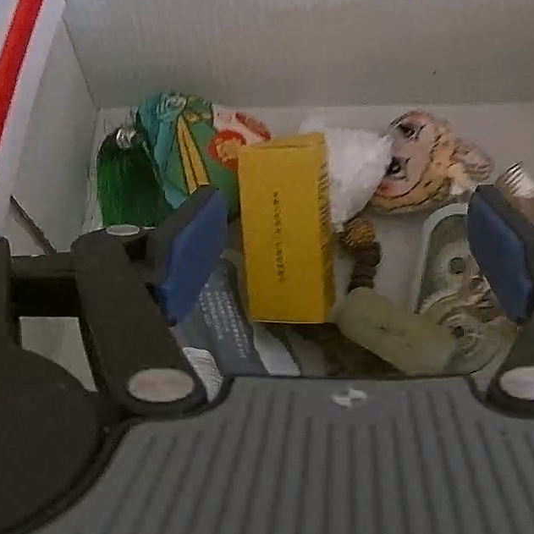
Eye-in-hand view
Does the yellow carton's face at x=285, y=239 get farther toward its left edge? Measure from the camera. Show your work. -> Normal (right, down, forward): x=-0.17, y=0.21, z=-0.96
Result: Yep
